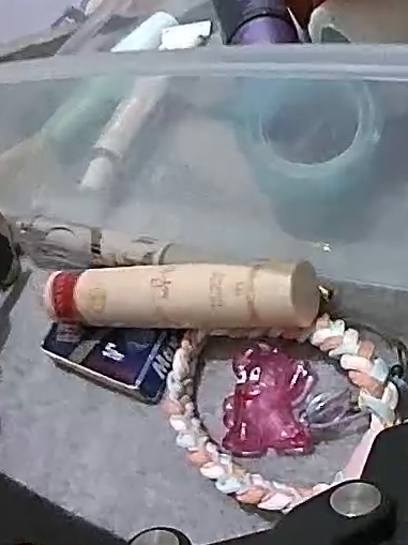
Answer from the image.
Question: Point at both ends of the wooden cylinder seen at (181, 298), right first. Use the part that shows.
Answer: (319, 295) and (45, 298)

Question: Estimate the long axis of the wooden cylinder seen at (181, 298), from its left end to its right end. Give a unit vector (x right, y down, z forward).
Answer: (0.82, -0.04, -0.56)

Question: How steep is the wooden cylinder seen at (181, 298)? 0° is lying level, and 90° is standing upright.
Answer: 2 degrees

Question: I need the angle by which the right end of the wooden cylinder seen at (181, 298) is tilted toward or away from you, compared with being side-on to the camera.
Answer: 38 degrees toward me

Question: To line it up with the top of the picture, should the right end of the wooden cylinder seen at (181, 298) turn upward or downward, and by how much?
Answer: turn it 1 degree downward

